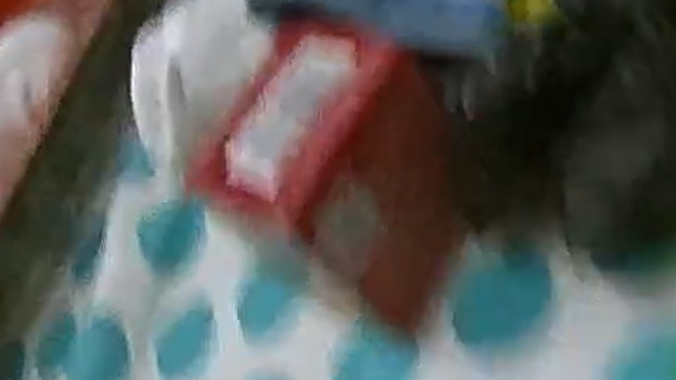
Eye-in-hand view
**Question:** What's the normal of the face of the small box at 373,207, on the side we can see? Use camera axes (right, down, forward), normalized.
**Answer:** [0.58, 0.20, -0.79]

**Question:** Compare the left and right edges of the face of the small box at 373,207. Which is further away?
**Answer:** Right.

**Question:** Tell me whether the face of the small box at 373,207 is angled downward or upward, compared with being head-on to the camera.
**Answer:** Down.

